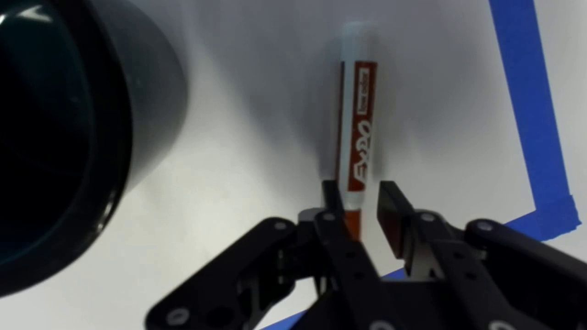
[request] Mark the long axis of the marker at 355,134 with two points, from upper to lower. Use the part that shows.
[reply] 362,22 and 349,239
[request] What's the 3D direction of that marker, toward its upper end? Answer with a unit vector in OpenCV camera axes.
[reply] x=0.04, y=-0.99, z=-0.14
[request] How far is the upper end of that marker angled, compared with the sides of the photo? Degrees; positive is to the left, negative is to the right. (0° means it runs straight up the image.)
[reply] -4
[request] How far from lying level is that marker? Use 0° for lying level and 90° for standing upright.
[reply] 7 degrees
